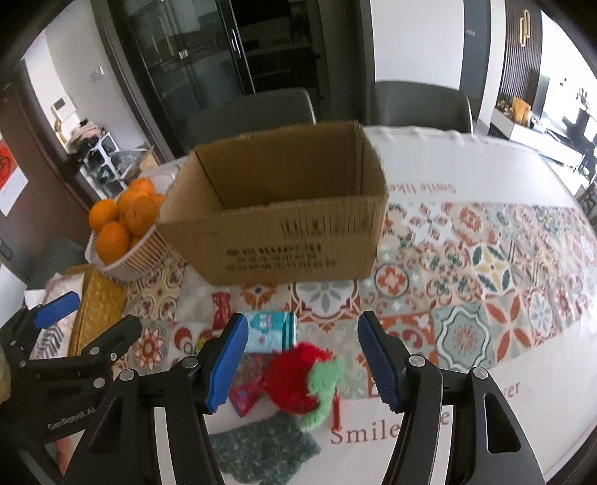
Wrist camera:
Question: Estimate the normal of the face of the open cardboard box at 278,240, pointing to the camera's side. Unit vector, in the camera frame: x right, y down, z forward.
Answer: x=-0.02, y=0.82, z=-0.57

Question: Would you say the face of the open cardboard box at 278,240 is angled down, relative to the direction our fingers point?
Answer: Yes.

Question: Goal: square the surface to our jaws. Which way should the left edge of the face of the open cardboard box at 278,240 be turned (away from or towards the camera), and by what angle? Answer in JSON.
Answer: {"turn": "towards", "degrees": 1}

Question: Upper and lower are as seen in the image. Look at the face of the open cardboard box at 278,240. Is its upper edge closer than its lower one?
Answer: Yes.

